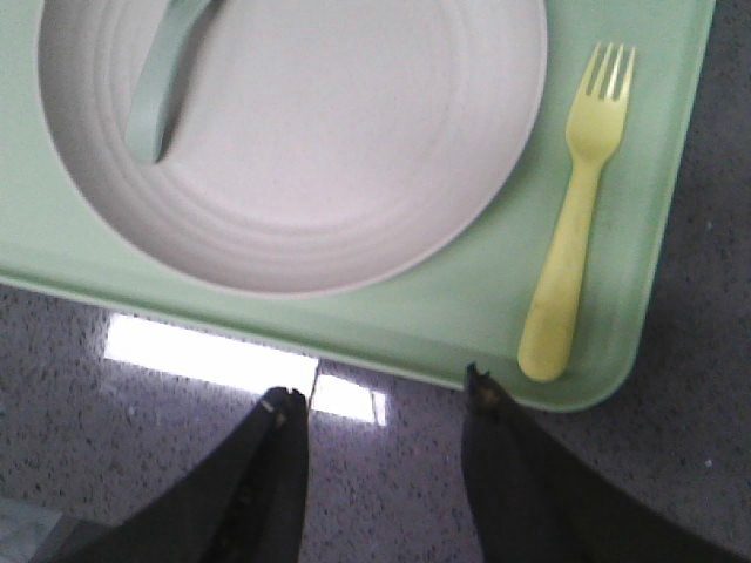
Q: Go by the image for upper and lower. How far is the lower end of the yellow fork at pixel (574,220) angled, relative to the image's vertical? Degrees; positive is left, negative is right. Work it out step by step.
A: Ends: lower (539,381); upper (614,44)
Result: 12
